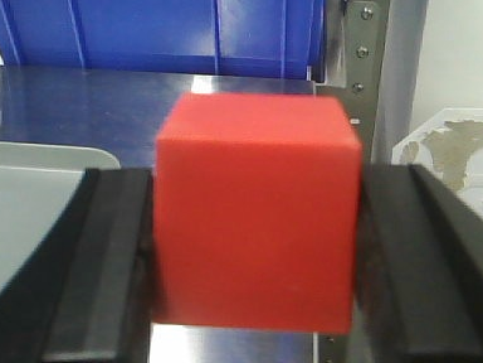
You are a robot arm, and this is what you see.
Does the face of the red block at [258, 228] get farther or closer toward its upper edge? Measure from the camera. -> Closer.
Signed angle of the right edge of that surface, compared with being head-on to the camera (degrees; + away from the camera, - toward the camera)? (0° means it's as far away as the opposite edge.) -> 5
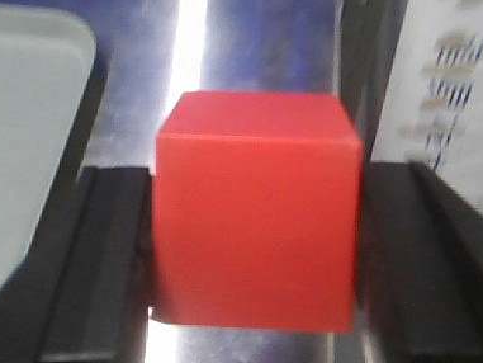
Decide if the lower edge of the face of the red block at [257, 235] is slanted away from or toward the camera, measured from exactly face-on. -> Away from the camera.
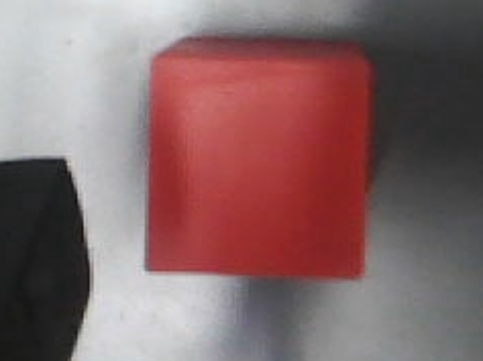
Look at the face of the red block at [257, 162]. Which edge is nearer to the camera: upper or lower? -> The upper edge.
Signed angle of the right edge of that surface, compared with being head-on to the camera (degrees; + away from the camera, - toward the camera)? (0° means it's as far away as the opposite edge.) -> -5
